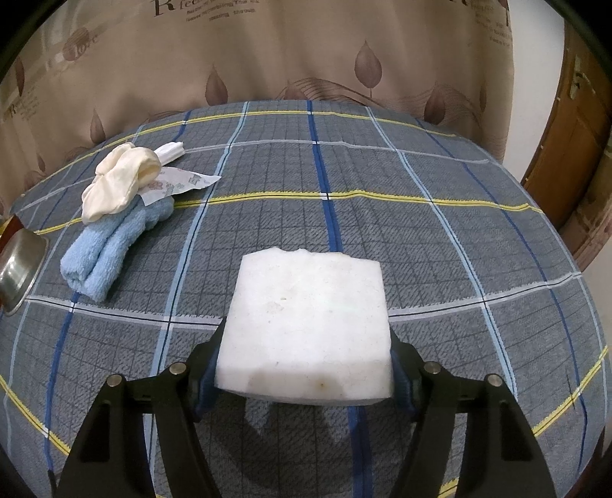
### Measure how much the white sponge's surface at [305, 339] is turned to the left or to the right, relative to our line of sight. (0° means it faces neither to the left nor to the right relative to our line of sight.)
right by 3°

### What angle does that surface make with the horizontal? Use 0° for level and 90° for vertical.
2°

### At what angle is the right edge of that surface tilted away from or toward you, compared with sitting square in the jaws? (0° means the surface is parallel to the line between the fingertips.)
away by 3°

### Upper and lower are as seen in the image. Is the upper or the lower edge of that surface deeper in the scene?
upper

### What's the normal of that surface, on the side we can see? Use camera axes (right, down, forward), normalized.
(0.06, -0.65, -0.76)

